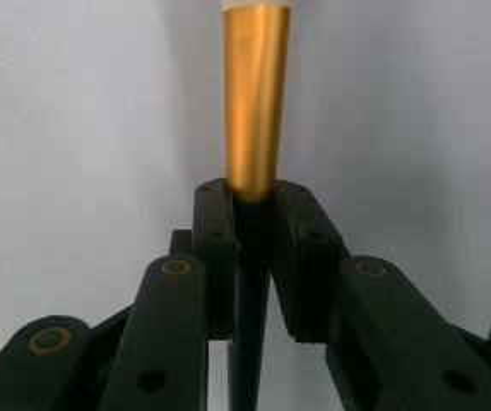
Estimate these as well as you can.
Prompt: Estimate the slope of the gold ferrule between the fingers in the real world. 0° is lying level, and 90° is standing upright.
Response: 5 deg

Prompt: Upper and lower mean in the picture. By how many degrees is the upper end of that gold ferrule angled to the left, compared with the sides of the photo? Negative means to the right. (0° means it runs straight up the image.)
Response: -1

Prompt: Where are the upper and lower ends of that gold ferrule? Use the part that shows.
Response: column 257, row 5 and column 252, row 201

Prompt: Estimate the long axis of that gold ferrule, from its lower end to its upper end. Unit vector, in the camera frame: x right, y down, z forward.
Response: [0.02, -0.94, -0.35]

